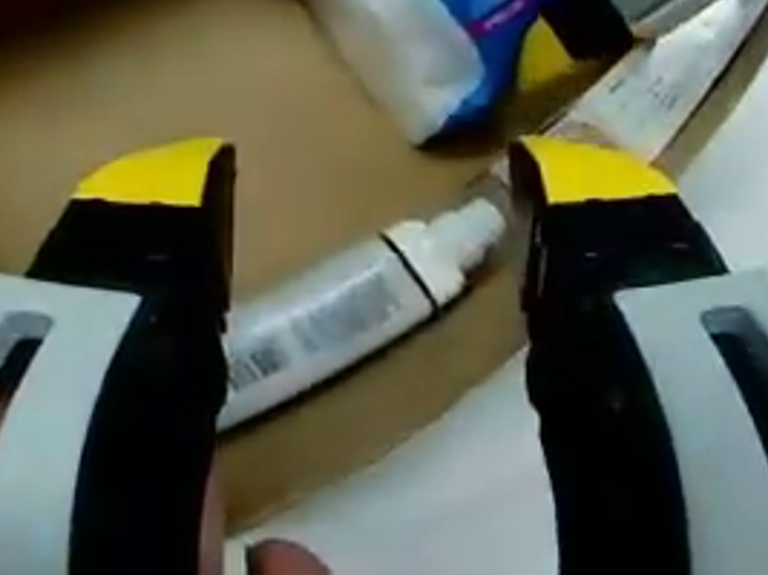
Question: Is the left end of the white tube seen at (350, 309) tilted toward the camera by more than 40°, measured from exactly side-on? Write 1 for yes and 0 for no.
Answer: 0

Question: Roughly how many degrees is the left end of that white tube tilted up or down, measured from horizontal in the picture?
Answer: Down by 30°.

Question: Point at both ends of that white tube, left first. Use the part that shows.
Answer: (192, 388) and (499, 212)

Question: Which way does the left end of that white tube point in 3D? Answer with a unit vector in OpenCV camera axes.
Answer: [-0.79, 0.53, -0.31]

